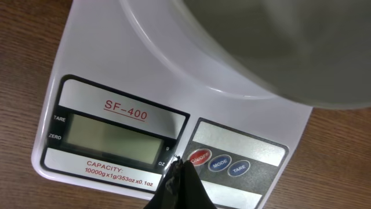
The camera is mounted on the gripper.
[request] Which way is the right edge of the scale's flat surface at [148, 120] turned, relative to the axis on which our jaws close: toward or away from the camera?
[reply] away
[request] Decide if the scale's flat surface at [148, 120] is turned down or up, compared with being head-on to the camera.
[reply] down
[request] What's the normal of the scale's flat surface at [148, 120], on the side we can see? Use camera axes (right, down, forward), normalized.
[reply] x=0.17, y=0.24, z=-0.96
